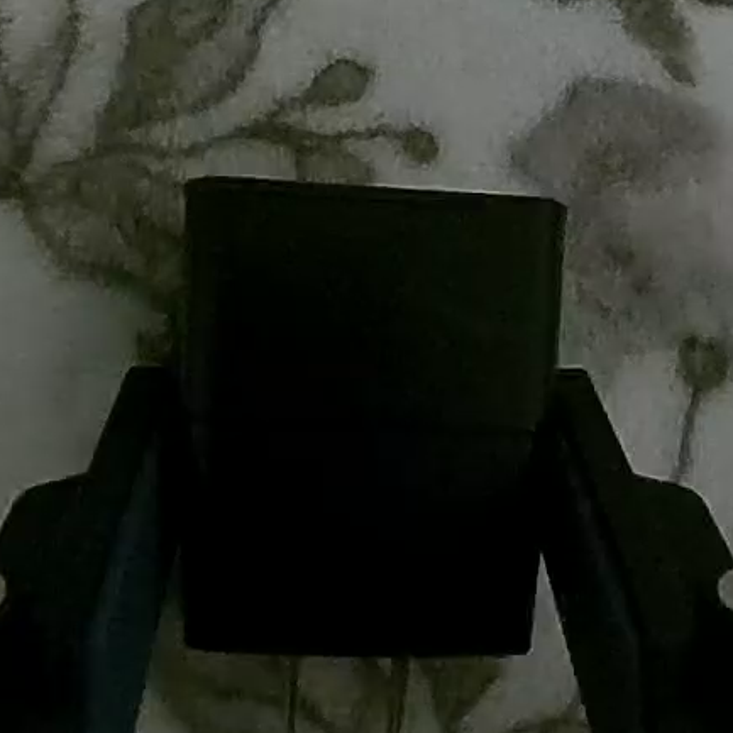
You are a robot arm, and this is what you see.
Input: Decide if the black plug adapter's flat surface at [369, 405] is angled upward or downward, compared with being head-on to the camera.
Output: Downward.
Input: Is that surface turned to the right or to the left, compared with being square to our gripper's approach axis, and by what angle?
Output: 2 degrees to the right.
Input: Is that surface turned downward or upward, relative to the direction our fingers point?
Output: Upward.
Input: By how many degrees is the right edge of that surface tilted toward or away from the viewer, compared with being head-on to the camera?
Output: 4 degrees away from the viewer.
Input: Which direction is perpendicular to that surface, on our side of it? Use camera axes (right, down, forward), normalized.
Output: x=0.07, y=0.18, z=-0.98
